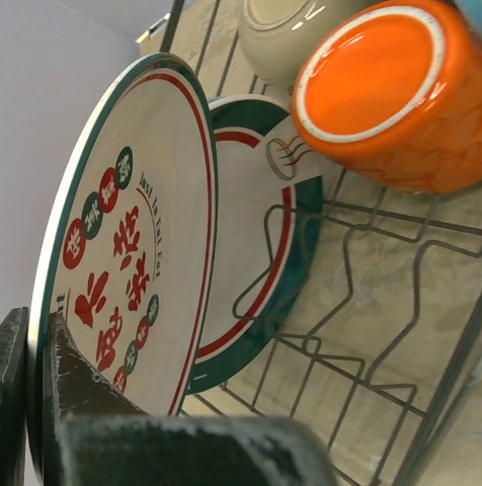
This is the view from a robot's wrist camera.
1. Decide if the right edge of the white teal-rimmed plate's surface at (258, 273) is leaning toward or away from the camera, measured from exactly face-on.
away
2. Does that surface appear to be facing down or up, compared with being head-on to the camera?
down
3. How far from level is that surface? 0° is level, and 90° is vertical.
85°
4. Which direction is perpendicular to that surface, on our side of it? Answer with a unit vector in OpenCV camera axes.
[0.71, 0.22, -0.67]
